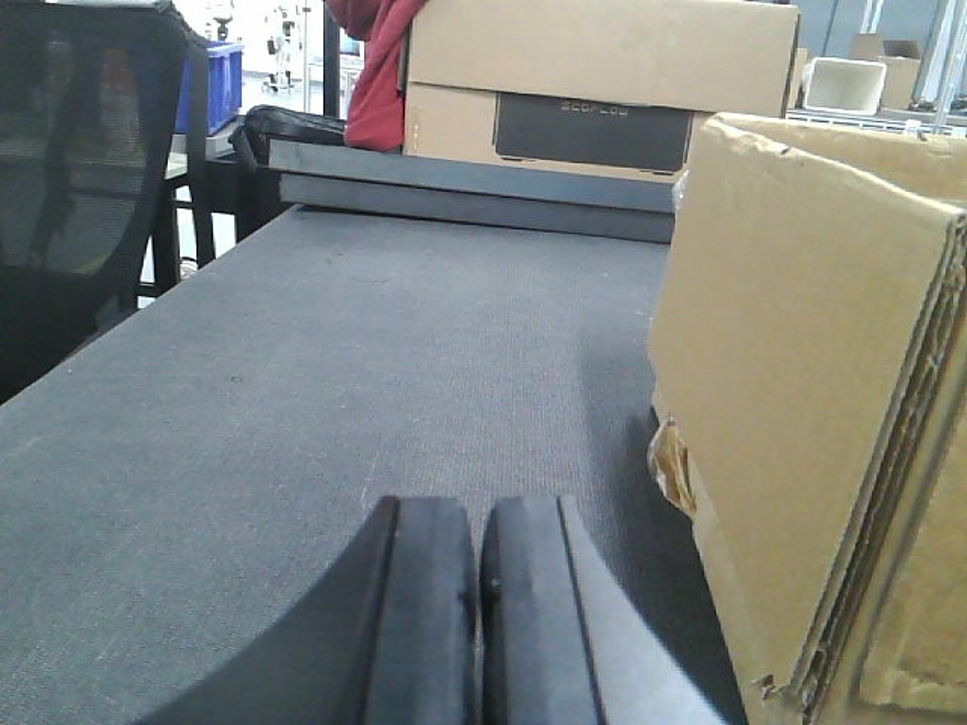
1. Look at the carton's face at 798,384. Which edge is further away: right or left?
left
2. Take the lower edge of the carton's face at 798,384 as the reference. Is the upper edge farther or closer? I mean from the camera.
farther
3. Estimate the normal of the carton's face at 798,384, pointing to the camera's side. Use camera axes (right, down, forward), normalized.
(-0.99, -0.11, 0.03)
